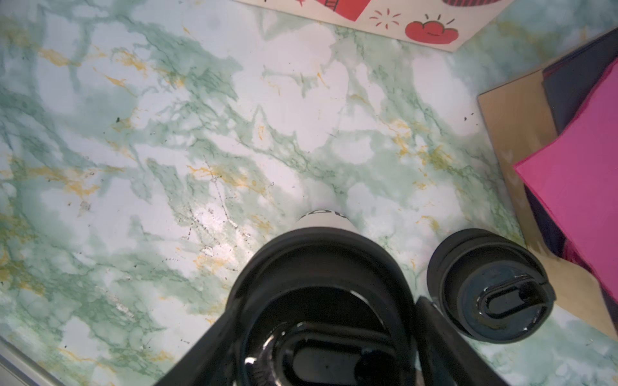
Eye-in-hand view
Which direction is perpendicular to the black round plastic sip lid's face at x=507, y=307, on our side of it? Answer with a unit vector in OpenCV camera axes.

[-0.21, 0.15, -0.97]

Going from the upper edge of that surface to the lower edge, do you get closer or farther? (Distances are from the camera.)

farther

